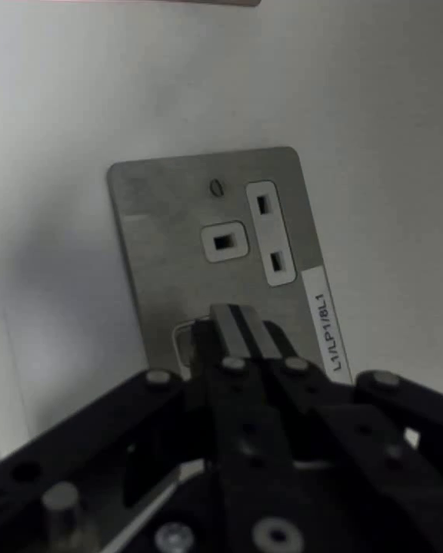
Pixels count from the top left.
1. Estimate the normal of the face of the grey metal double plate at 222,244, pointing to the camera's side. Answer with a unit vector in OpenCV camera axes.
(0.58, -0.13, -0.80)
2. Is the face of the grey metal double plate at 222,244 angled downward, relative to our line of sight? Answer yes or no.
No
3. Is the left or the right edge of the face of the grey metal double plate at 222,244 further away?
Right
